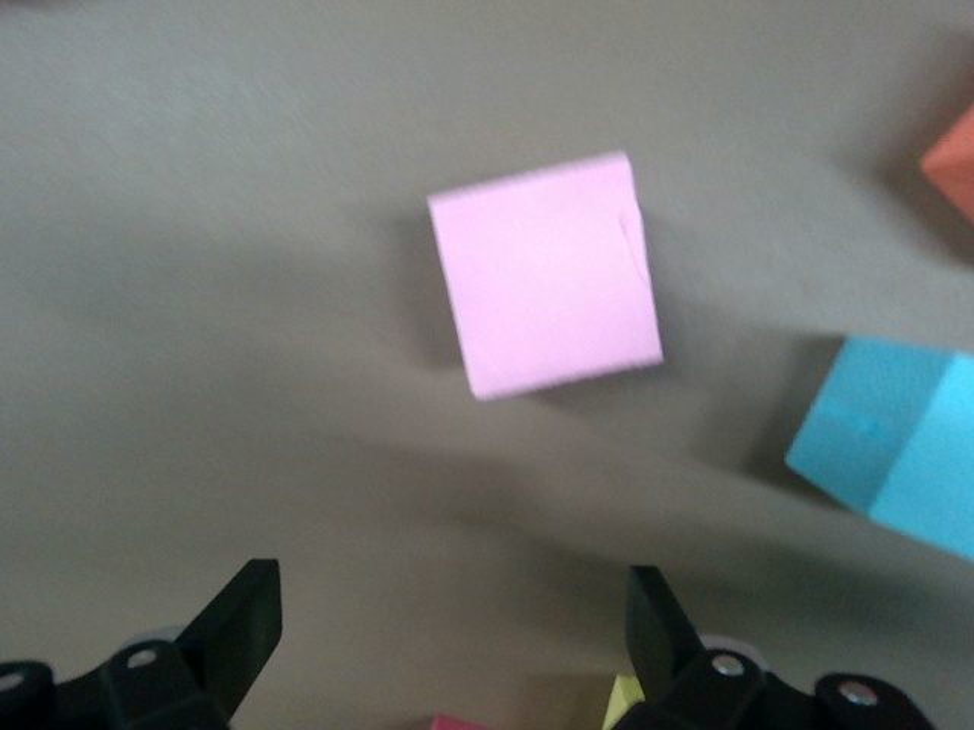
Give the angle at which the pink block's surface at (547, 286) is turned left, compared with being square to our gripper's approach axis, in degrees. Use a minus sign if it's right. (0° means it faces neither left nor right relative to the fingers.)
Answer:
1
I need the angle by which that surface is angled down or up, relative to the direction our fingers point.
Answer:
5° down
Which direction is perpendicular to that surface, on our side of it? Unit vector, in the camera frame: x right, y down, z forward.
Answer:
x=-0.03, y=0.16, z=-0.99
